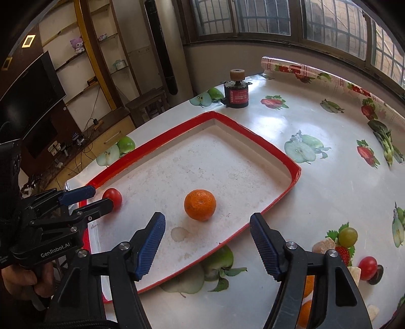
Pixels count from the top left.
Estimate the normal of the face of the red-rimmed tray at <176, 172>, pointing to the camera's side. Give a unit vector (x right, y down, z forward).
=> [-0.17, -0.66, -0.73]
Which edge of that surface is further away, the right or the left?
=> Left.
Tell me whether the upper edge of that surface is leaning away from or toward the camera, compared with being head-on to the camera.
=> Away.
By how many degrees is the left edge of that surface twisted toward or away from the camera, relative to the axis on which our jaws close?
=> Away by 9°.
